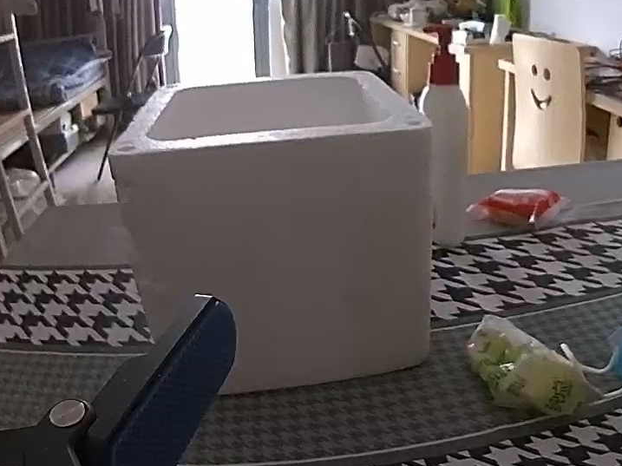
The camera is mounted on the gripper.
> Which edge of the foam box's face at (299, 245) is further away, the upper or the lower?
the lower edge
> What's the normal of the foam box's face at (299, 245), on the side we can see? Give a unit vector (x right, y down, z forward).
(0.12, 0.44, -0.89)
